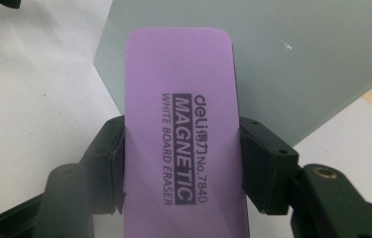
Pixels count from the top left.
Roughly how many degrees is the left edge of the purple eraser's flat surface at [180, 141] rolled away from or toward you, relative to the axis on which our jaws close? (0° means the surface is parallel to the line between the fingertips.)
Away from me by 3°
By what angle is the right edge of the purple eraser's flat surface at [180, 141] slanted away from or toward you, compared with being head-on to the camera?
Away from me by 3°
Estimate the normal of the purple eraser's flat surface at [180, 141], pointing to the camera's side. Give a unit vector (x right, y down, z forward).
(0.07, -0.13, -0.99)
